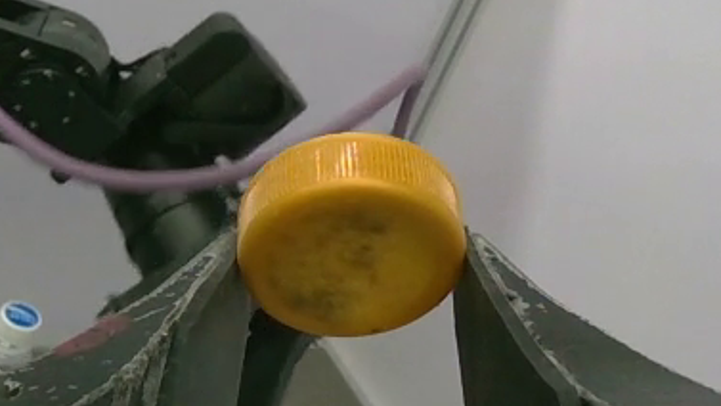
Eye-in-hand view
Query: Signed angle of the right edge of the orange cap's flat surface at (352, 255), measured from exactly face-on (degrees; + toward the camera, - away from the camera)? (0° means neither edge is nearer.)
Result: 0
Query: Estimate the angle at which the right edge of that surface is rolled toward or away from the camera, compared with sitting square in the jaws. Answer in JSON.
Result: {"direction": "none", "degrees": 0}
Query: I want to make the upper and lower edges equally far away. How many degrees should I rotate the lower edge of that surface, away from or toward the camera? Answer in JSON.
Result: {"turn": "toward", "degrees": 38}
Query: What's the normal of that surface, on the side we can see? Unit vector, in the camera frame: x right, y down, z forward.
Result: (0.01, 0.56, -0.83)
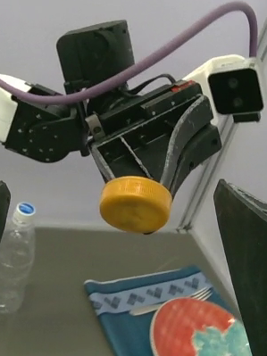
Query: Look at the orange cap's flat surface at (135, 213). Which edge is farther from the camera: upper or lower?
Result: The lower edge
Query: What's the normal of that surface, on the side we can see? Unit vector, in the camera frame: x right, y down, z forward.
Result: (-0.11, 0.71, -0.69)
